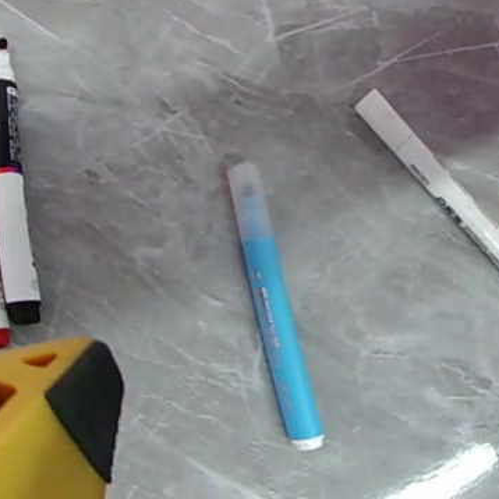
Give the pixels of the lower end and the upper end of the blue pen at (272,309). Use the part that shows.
(311,450) and (240,163)
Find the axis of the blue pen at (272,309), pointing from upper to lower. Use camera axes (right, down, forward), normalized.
x=0.20, y=0.97, z=-0.15
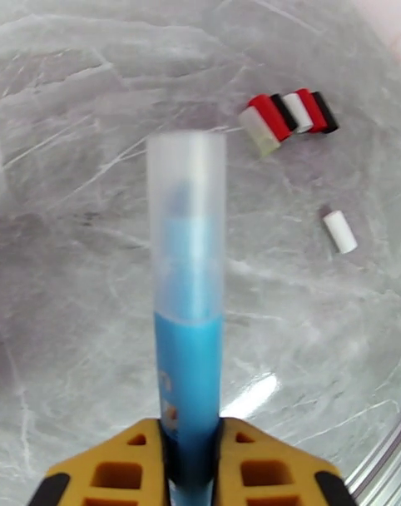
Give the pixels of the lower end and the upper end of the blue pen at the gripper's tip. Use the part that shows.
(190,505) and (187,131)
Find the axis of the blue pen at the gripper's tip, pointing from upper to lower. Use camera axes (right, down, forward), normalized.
x=0.00, y=0.97, z=0.23
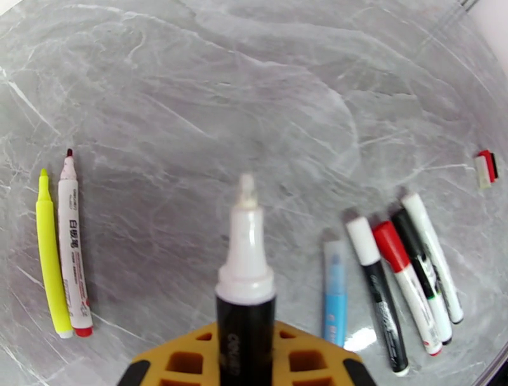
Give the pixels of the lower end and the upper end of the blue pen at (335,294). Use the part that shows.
(334,347) and (334,241)
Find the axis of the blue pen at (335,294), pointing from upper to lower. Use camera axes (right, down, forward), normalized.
x=0.04, y=0.98, z=-0.21
